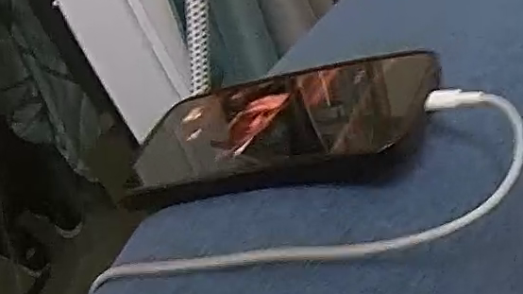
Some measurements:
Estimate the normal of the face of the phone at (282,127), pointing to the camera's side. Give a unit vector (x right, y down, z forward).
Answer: x=-0.43, y=-0.76, z=-0.49
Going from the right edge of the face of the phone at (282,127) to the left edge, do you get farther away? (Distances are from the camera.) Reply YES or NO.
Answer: YES
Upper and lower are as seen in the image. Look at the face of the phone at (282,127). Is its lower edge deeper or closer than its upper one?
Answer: Closer
